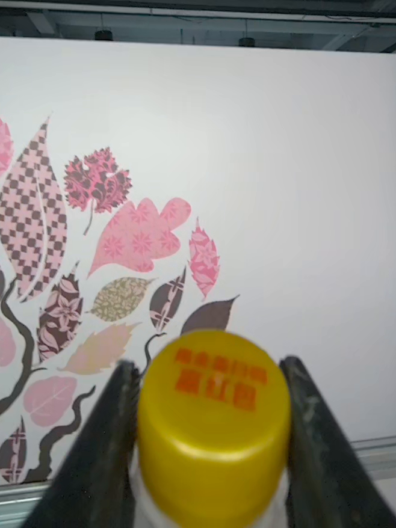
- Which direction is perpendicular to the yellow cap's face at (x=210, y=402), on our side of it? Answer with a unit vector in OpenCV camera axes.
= [0.03, -0.73, -0.68]
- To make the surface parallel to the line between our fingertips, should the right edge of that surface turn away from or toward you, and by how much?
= Turn it toward me by 2 degrees
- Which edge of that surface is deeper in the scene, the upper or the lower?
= Upper
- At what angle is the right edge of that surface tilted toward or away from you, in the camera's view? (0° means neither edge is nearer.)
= Away by 3 degrees
